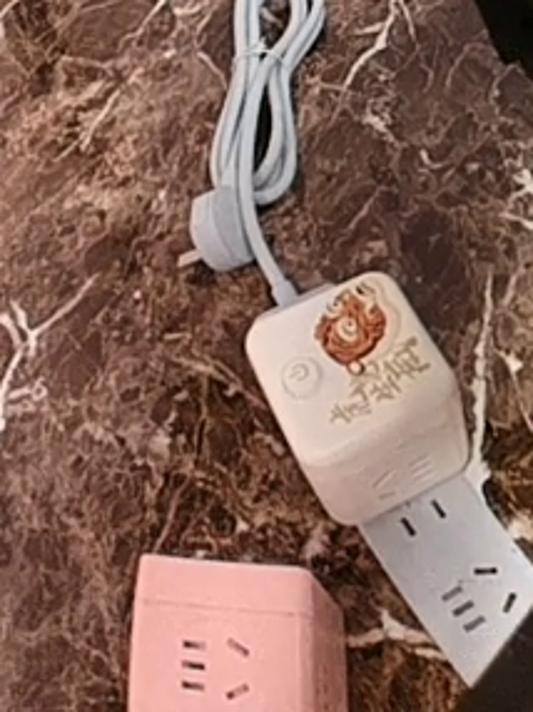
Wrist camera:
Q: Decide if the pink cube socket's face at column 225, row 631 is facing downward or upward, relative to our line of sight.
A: upward
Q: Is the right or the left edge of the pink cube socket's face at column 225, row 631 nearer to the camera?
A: the right edge
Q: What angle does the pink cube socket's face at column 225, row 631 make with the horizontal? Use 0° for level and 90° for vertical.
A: 1°
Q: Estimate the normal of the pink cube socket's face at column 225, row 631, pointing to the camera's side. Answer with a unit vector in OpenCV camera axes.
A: (-0.23, -0.51, -0.83)
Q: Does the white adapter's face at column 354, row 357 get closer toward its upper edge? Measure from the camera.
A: nope
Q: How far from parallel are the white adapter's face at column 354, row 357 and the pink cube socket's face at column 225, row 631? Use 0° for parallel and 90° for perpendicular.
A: 1°
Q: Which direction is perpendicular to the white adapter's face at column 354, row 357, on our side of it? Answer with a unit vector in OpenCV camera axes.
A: (-0.24, -0.51, -0.82)
